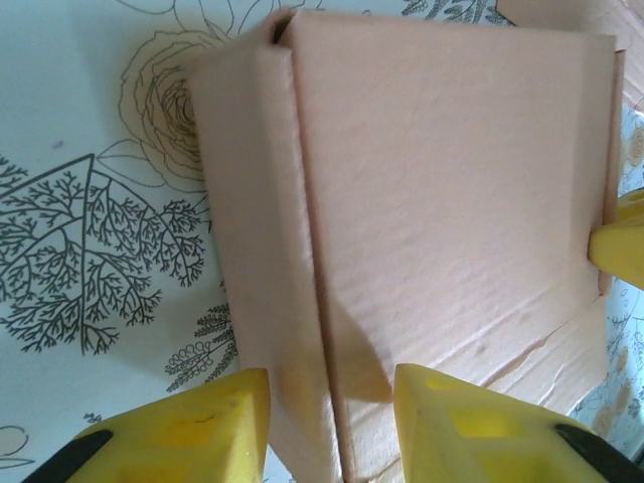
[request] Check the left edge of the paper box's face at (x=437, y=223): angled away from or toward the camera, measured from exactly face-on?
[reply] toward
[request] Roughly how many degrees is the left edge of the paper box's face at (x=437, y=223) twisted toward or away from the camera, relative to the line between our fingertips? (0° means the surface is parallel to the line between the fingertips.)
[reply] 36° toward
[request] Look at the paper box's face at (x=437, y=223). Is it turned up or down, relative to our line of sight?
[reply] down
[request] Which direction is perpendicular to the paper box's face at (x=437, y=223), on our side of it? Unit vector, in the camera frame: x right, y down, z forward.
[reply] (0.57, 0.12, -0.81)
